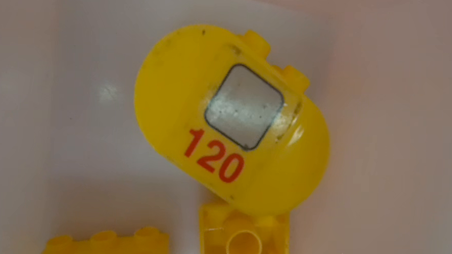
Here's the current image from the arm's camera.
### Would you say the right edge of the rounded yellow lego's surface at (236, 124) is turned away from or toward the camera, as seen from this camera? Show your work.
Normal (right, down, forward): [0.15, 0.16, -0.98]
Result: away

